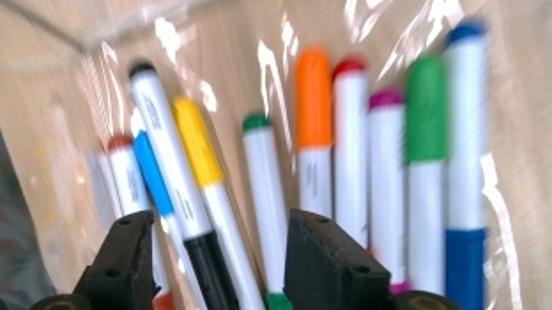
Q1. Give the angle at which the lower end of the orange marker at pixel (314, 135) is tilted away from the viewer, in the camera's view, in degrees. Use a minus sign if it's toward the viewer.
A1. -5

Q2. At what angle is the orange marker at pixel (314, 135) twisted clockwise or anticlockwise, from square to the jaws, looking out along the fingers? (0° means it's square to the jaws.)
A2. 3° anticlockwise.

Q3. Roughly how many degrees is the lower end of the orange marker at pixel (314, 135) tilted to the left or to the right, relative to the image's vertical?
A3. 1° right.

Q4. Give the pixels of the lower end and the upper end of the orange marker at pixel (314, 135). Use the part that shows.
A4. (316, 217) and (312, 48)

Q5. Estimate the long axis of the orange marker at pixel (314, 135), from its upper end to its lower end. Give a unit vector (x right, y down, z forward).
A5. (0.05, 1.00, -0.05)

